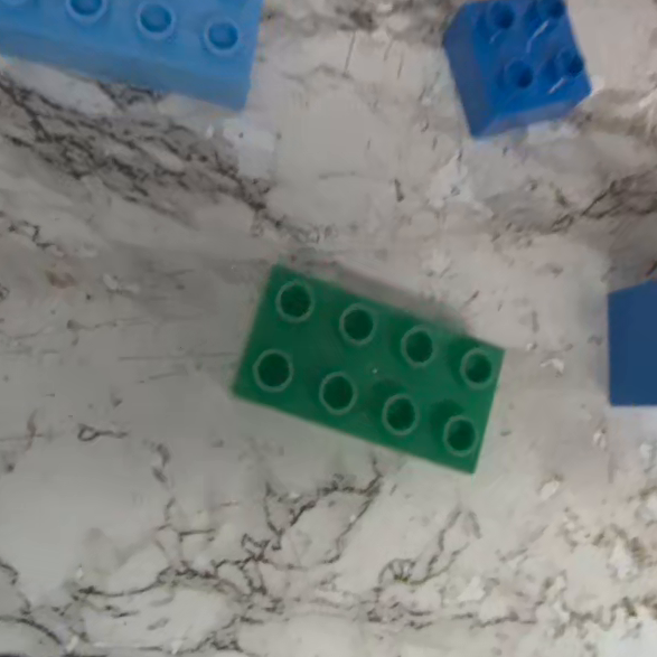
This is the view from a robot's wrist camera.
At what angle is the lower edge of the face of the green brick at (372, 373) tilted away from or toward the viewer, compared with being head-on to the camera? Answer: Toward by 2 deg.
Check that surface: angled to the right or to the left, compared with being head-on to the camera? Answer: Right.
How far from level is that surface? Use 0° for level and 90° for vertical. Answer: 1 deg.
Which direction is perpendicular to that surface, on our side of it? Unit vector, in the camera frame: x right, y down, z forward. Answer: x=0.15, y=-0.10, z=-0.98
